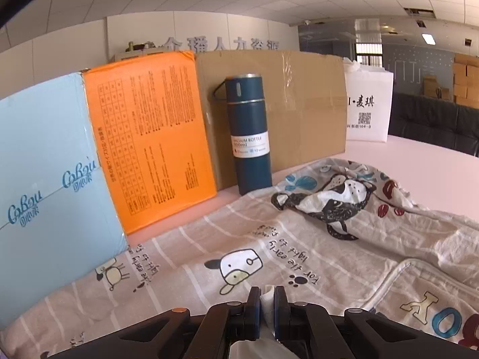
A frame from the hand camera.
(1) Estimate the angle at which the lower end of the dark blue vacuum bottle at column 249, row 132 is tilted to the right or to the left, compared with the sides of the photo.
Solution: 8° right
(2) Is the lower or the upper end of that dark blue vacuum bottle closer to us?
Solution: upper
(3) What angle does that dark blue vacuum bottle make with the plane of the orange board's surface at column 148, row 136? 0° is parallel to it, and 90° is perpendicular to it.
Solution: 1°
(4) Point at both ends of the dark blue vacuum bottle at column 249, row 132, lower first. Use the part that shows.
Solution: column 257, row 191 and column 241, row 74
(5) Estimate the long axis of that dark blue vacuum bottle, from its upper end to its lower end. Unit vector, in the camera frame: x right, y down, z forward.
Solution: [0.16, 0.92, 0.35]
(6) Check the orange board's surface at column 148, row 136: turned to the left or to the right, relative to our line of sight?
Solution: right
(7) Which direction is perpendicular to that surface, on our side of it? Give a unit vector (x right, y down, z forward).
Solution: [0.55, 0.20, -0.81]
